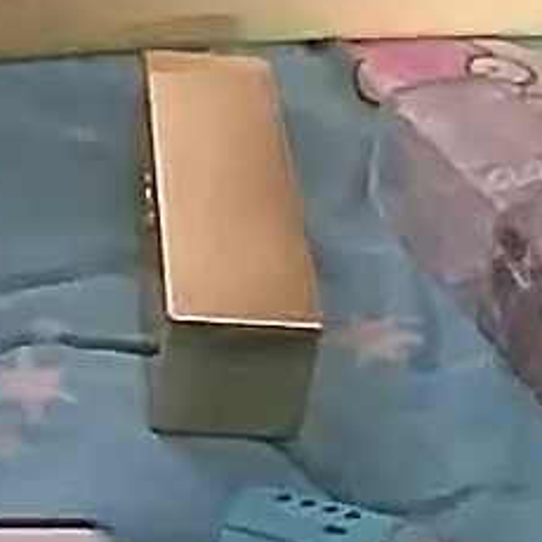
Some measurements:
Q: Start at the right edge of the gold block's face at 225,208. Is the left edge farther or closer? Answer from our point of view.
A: closer
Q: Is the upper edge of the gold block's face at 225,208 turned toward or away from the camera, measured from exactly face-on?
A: away from the camera
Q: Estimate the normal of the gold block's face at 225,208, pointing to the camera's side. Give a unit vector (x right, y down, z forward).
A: x=0.17, y=-0.77, z=-0.62
